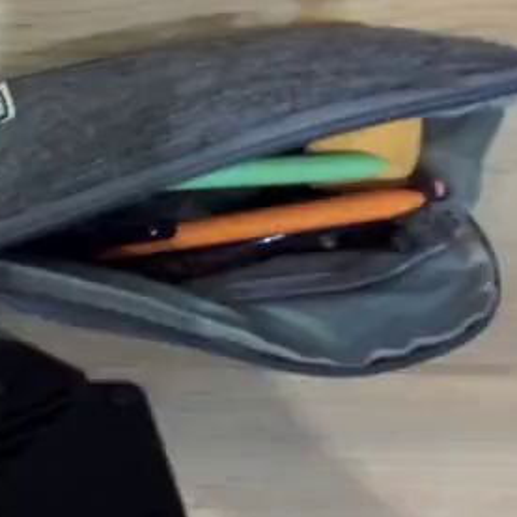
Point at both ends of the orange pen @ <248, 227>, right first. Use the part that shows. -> <426, 195> and <99, 254>
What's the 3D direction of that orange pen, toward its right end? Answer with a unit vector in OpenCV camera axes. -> x=0.94, y=-0.17, z=0.29
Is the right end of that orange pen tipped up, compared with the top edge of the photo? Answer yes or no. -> Yes.
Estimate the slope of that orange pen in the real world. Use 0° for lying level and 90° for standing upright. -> 0 deg.
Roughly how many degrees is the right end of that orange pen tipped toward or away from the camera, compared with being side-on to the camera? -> Away from the camera by 17 deg.
